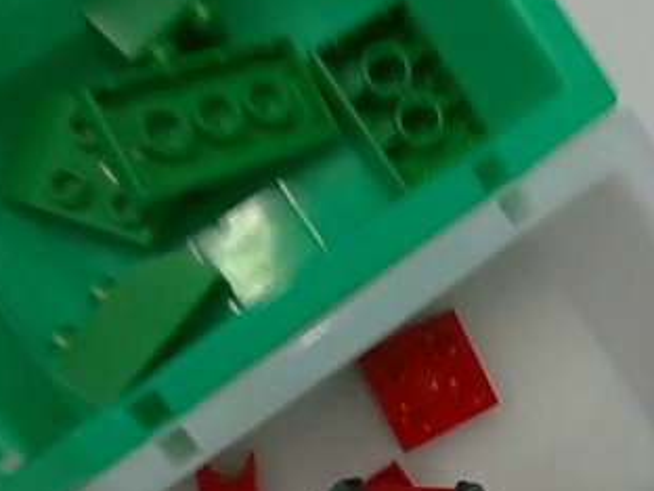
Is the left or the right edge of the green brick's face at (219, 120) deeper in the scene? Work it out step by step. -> Normal (right, down, forward): [0.36, -0.25, -0.90]
Result: The right edge.
